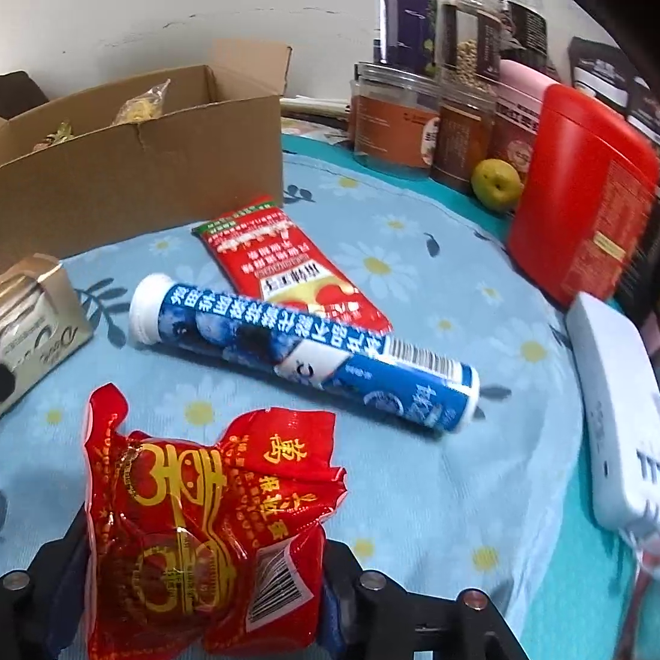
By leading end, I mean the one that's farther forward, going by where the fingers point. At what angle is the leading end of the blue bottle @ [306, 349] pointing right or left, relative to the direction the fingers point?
left by 66 degrees

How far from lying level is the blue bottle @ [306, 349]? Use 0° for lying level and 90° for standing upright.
2 degrees

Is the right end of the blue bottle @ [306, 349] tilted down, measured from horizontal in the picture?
yes

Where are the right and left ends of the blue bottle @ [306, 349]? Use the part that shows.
[474, 411] and [131, 302]

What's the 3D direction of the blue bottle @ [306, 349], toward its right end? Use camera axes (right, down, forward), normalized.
[0.96, 0.28, -0.05]

